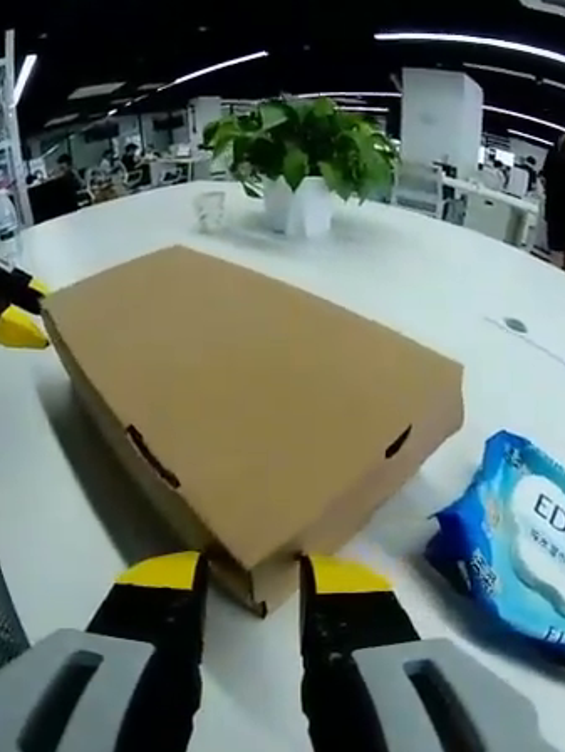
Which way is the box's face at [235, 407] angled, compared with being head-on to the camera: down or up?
up

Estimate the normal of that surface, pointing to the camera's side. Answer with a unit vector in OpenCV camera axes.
x=0.00, y=-0.78, z=-0.62

